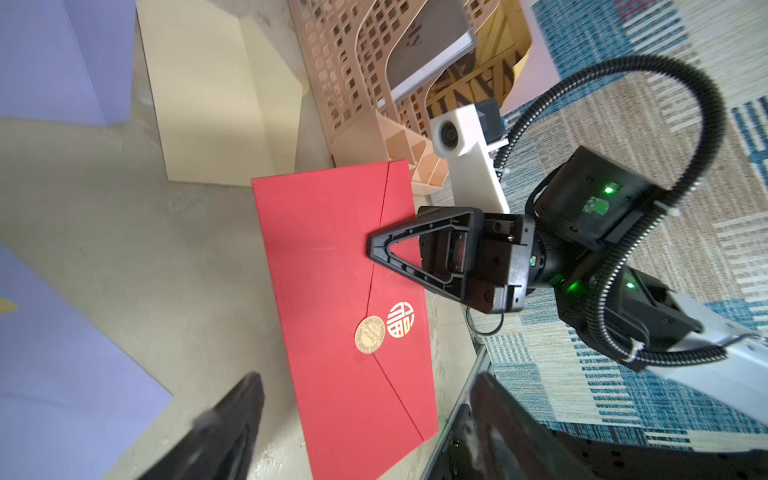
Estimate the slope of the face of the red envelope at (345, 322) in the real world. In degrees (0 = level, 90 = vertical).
34°
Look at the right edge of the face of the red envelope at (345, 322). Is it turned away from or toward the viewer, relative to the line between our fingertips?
away
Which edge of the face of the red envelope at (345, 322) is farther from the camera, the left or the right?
right
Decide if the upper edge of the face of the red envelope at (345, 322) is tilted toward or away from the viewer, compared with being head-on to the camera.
toward
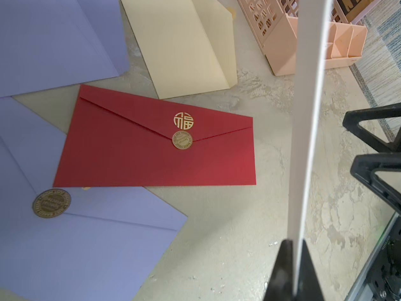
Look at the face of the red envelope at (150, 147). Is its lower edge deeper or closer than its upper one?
closer
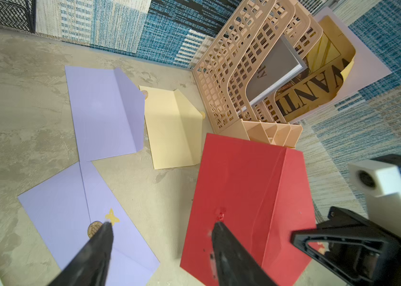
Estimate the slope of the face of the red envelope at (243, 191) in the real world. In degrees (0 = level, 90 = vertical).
67°
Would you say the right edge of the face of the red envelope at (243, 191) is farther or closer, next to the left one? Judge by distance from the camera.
closer
